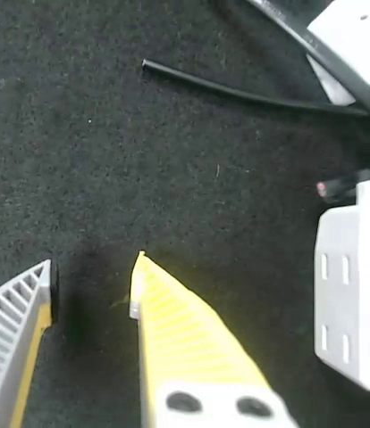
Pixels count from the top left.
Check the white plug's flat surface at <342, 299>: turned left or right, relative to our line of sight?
left
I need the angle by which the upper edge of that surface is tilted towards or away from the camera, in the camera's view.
away by 3°
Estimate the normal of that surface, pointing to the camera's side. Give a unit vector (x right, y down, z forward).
x=-0.98, y=-0.07, z=-0.18
